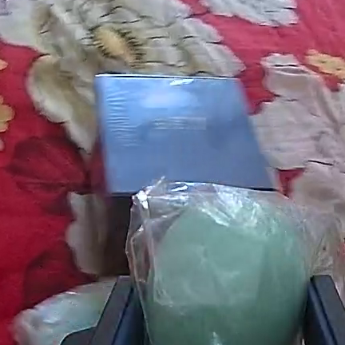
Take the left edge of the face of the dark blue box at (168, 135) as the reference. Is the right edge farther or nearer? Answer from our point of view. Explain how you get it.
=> Normal (right, down, forward): [0.18, -0.60, -0.78]
Result: farther
